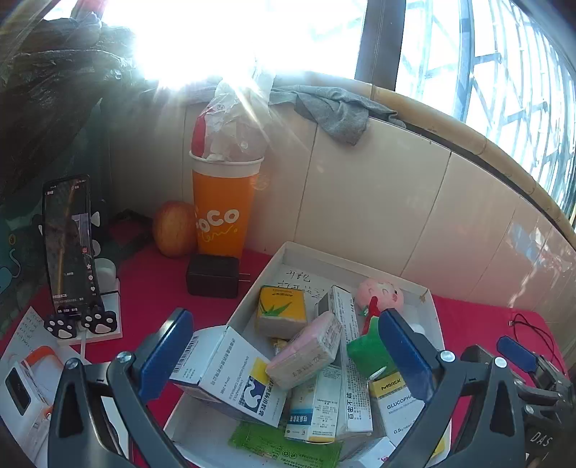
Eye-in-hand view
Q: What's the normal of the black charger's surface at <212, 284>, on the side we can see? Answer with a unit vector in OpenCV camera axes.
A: (0.15, 0.48, -0.86)
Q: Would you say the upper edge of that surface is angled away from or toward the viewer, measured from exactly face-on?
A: Toward
